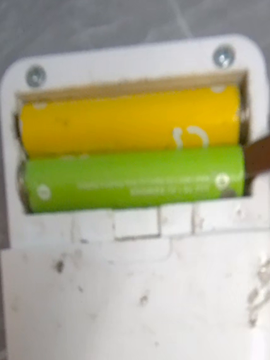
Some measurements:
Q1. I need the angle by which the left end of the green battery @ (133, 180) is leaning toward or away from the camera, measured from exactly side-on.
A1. Away from the camera by 6 degrees

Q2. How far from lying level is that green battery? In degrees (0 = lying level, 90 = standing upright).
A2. 8 degrees

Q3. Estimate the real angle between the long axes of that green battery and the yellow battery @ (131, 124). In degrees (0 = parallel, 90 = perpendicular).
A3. 0 degrees

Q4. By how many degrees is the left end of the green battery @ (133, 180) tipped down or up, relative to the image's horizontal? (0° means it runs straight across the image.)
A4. Down by 5 degrees

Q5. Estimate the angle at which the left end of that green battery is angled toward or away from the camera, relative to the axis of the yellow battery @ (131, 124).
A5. 0 degrees

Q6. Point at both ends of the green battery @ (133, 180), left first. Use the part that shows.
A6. (22, 190) and (243, 170)

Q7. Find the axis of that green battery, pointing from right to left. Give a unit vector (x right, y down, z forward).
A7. (-0.99, 0.09, 0.10)

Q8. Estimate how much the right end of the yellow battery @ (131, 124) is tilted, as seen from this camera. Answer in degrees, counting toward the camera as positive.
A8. 7

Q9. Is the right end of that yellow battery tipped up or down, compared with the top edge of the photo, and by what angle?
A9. Up by 6 degrees

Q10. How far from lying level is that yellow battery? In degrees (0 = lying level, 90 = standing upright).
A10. 8 degrees

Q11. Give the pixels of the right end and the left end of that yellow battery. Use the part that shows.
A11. (240, 113) and (20, 135)

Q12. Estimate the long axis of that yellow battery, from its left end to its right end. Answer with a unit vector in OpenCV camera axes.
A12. (0.99, -0.09, -0.11)

